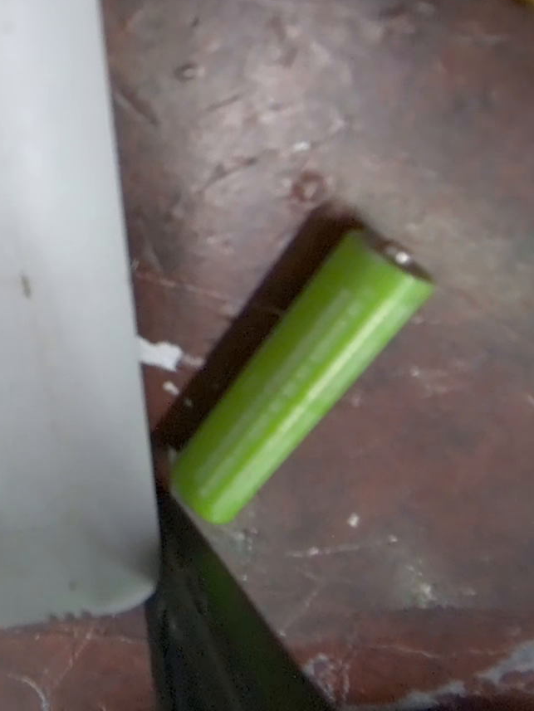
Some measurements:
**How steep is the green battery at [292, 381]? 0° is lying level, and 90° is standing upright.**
0°.

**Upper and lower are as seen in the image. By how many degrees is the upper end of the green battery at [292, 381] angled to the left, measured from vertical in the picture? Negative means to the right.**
-39

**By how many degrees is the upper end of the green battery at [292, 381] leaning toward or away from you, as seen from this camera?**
25° toward me.

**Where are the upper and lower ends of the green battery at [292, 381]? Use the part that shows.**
[401, 247] and [190, 508]

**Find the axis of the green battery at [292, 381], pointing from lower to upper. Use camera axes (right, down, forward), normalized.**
[0.56, -0.73, -0.39]

